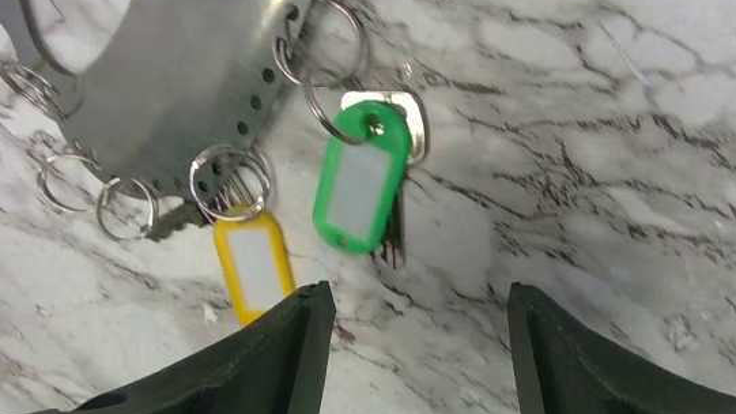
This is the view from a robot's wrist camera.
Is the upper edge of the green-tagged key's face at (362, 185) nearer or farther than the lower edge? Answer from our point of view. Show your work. Normal (right, down, forward): [-0.38, 0.39, -0.84]
Result: Nearer.
